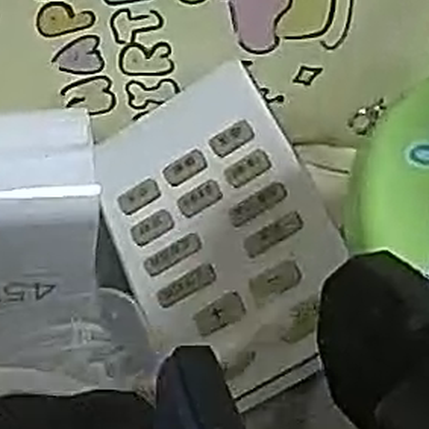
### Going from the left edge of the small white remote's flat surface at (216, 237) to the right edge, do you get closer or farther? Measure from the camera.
closer

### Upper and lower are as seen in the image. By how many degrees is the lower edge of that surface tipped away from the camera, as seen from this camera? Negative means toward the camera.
-27

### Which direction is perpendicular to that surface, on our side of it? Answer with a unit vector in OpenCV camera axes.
(-0.32, -0.45, -0.83)

